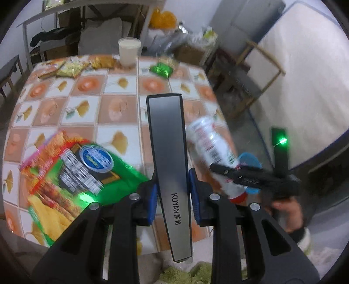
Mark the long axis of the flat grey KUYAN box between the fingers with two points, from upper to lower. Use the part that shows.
x=162, y=93 and x=184, y=261
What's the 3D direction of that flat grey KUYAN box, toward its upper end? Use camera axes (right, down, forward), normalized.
x=-0.10, y=-0.96, z=-0.26
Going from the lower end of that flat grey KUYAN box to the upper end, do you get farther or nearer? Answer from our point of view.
nearer
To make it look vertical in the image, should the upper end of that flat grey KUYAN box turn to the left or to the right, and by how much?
turn it right by 7°
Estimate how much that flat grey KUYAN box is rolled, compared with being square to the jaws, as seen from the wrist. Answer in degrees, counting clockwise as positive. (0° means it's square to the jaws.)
-6
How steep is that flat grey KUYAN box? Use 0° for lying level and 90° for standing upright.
40°
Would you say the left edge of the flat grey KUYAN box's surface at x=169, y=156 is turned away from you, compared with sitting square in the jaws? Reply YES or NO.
NO
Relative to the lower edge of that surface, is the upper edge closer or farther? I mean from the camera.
closer
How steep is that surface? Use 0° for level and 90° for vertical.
45°
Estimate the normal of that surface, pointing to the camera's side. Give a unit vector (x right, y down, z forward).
x=0.16, y=0.25, z=-0.96
